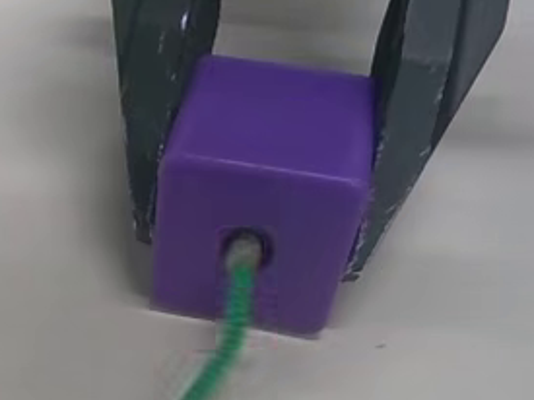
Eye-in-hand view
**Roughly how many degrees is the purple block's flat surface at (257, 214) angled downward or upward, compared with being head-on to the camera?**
32° down.

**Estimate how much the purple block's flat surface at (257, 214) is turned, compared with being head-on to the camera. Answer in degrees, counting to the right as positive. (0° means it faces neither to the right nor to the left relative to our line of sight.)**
-6

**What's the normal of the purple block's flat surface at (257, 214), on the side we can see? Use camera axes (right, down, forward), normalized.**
x=-0.07, y=0.51, z=-0.85

